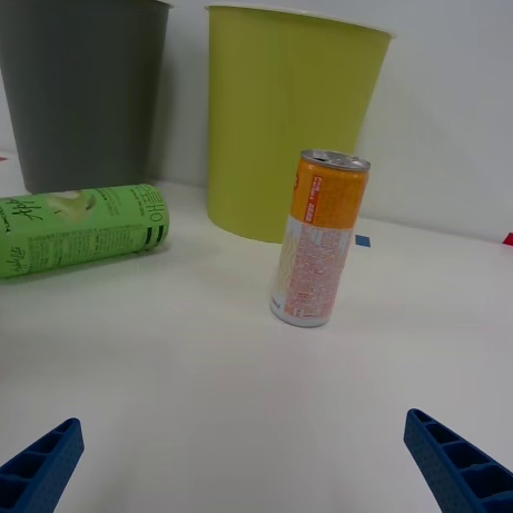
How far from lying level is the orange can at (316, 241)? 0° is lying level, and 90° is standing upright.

89°

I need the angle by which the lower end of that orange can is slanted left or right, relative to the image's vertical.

Left by 14°

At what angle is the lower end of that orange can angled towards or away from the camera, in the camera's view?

Away from the camera by 22°

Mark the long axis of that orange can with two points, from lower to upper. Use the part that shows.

(295, 325) and (339, 153)

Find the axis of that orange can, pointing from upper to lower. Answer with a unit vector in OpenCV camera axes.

[-0.16, 0.89, 0.42]

